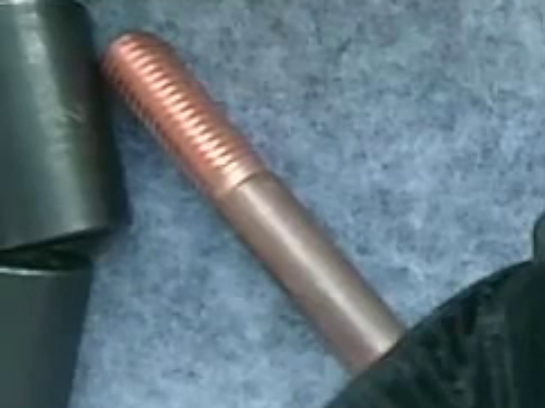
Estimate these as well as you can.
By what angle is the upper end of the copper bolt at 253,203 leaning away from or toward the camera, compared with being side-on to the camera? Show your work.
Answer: Ends: upper 117,39; lower 380,356
Axis, lower to upper (right, down, forward): x=-0.59, y=-0.76, z=0.28
Result: away from the camera by 17 degrees
